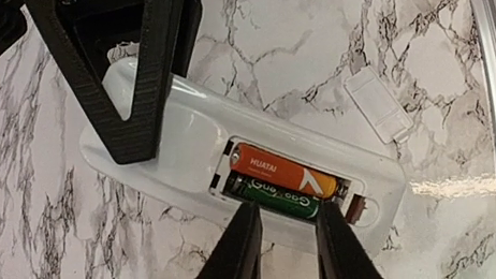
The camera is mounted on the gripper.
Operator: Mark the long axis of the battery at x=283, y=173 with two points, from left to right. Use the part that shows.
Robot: x=231, y=153 and x=337, y=190
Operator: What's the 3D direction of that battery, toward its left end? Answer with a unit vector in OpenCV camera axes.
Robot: x=-0.92, y=-0.36, z=-0.16
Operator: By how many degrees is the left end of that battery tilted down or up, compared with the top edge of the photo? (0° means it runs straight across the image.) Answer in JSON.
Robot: {"direction": "up", "degrees": 19}
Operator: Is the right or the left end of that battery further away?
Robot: Right.
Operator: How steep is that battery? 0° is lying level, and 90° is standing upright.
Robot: 38°.
